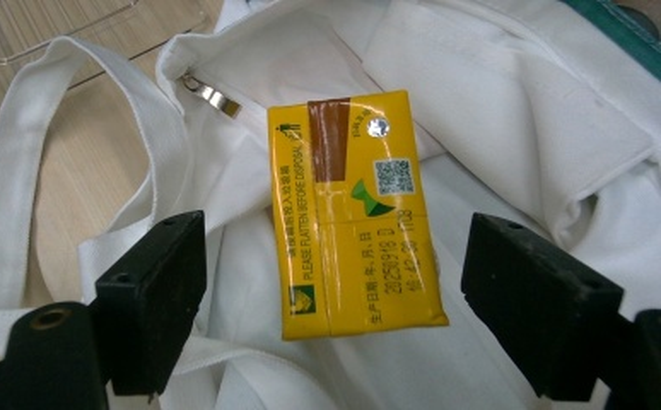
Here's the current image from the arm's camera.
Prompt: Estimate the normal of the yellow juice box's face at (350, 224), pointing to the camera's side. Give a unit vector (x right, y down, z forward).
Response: x=0.01, y=-0.25, z=-0.97

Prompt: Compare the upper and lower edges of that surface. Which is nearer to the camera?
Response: lower

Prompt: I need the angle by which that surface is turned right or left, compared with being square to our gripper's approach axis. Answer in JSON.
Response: {"direction": "left", "degrees": 6}

